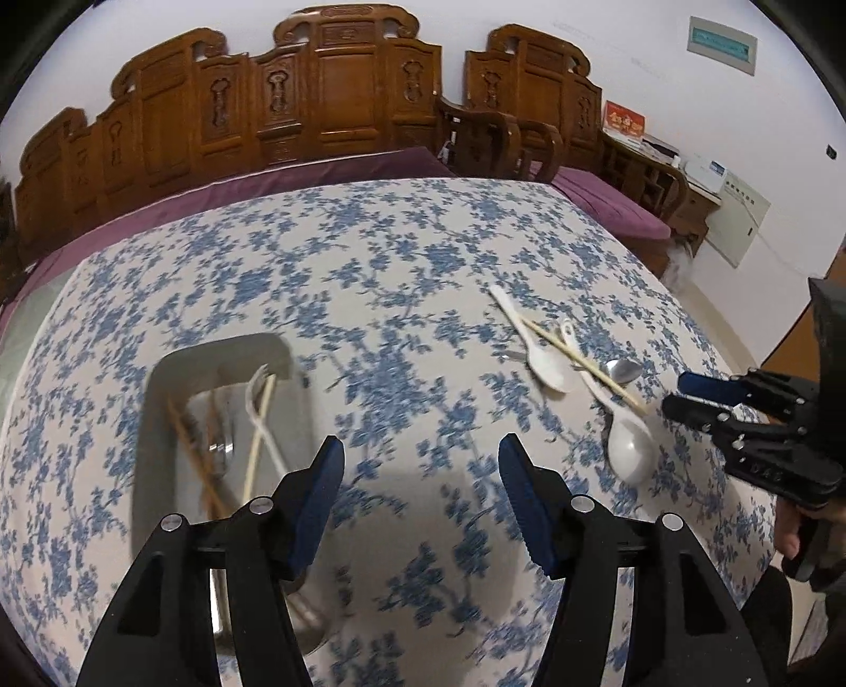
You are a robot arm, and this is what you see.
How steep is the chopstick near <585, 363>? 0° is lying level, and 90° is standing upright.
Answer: 2°
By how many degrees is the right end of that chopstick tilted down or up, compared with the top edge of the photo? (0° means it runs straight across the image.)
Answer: down by 37°
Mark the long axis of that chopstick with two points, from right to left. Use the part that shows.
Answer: <647, 413> and <520, 317>
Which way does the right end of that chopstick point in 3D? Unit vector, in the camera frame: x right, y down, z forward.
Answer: x=0.69, y=0.56, z=-0.47
